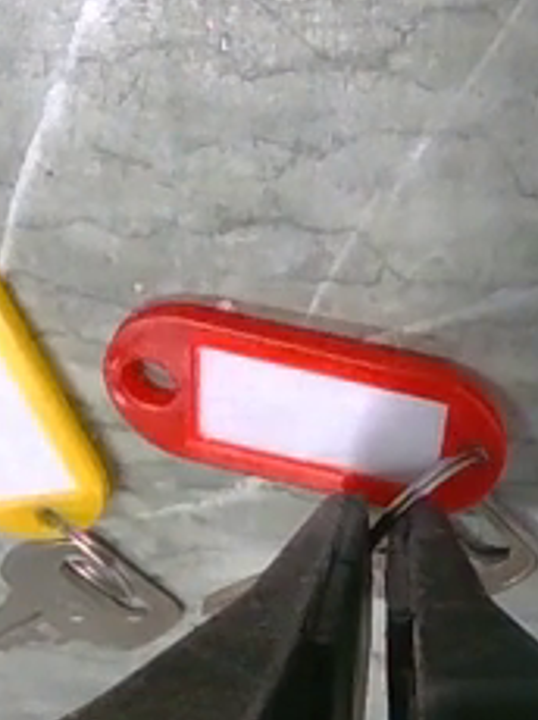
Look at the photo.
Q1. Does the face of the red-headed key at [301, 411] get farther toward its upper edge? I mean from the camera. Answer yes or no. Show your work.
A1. Normal (right, down, forward): x=-0.28, y=0.60, z=-0.75
Result: No.

